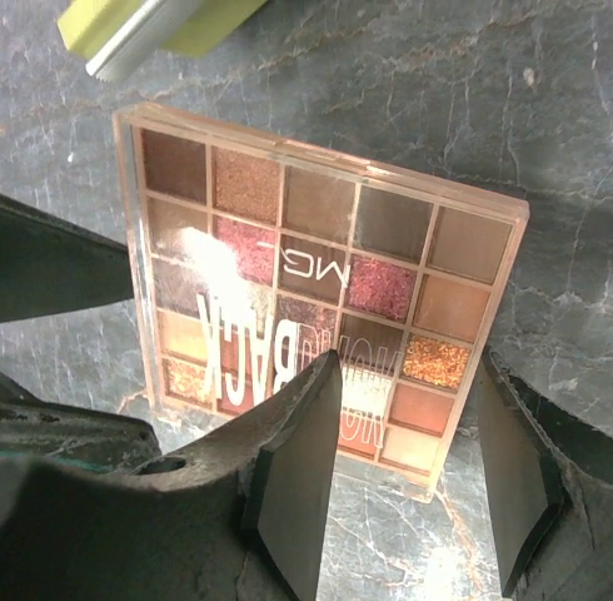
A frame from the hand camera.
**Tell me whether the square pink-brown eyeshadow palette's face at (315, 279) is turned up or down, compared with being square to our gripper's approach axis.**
Up.

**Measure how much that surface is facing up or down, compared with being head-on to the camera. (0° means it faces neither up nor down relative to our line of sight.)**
Down by 30 degrees.

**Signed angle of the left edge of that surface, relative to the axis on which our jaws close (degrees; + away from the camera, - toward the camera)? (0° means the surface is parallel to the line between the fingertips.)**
13

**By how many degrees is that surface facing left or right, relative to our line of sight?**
Left by 25 degrees.

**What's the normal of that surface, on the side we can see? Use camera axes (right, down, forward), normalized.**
[-0.38, 0.50, -0.78]

